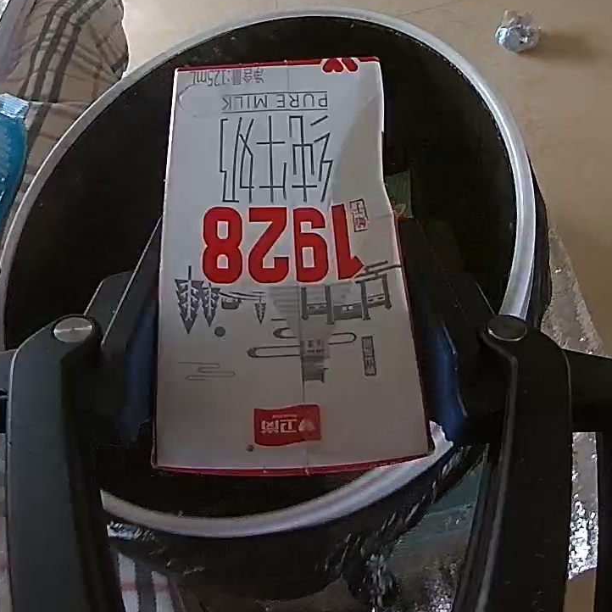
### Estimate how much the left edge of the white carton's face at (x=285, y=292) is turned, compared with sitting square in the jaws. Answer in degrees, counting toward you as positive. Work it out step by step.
Normal (right, down, forward): x=0.00, y=-0.17, z=-0.99
Line between the fingertips: x=1.00, y=-0.01, z=0.04
Result: -3

